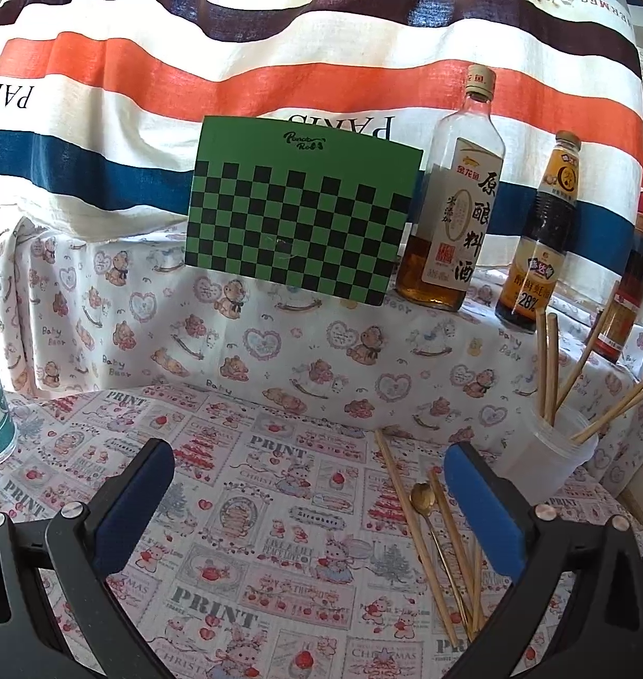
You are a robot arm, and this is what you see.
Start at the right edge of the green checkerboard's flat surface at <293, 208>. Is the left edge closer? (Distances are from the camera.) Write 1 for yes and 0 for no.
0
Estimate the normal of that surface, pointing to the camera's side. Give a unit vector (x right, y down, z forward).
x=-0.09, y=0.46, z=-0.88
